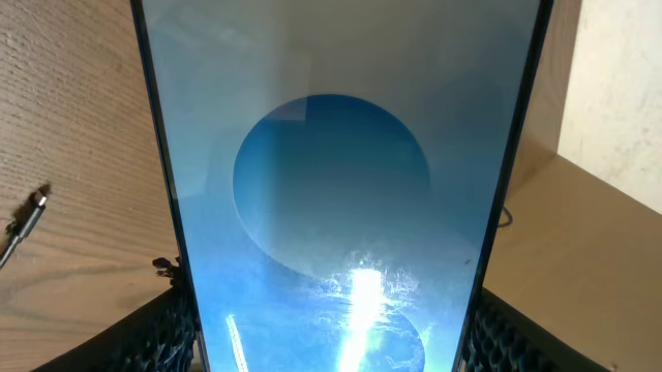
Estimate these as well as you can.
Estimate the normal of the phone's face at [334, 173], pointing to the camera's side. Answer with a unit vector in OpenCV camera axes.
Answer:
x=-0.02, y=0.38, z=-0.92
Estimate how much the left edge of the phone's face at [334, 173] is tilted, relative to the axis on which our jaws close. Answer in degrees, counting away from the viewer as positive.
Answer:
1
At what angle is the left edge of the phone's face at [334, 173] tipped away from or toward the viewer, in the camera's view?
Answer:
Away by 1 degree
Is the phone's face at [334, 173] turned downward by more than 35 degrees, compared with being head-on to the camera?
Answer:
No
